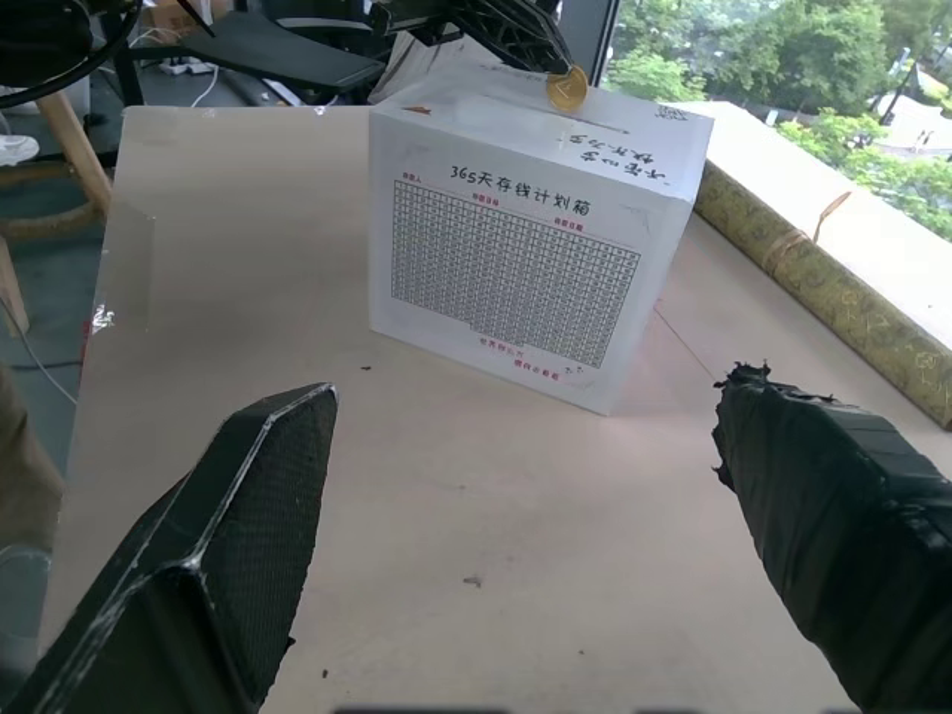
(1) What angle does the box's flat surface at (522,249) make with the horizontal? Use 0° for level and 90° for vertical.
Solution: 86 deg
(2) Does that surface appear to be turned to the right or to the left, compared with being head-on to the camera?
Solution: left
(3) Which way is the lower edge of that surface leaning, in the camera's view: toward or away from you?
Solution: away
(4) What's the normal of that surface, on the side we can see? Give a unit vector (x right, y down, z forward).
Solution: (-0.35, 0.56, -0.75)
